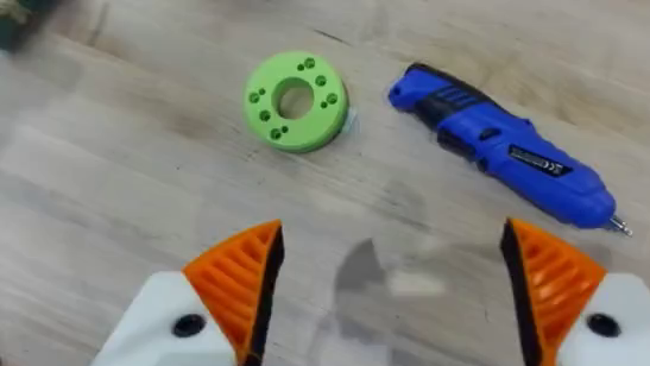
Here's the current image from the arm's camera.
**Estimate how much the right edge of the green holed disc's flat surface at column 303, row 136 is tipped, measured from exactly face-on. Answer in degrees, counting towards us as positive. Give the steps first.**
Normal (right, down, forward): (-0.20, -0.17, -0.97)
Result: 14

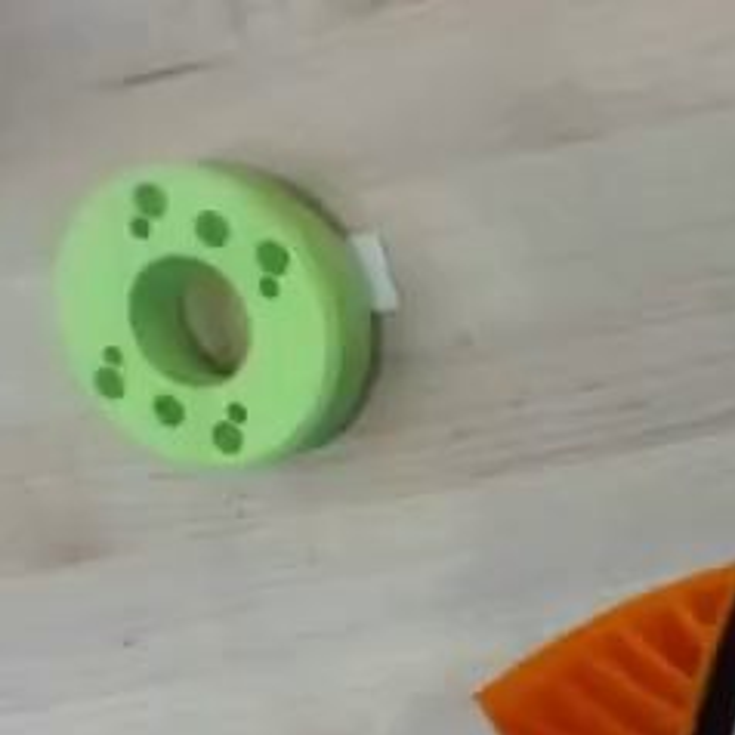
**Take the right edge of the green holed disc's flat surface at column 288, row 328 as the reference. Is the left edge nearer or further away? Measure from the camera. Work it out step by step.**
Normal (right, down, forward): (-0.57, 0.11, -0.82)
Result: further away

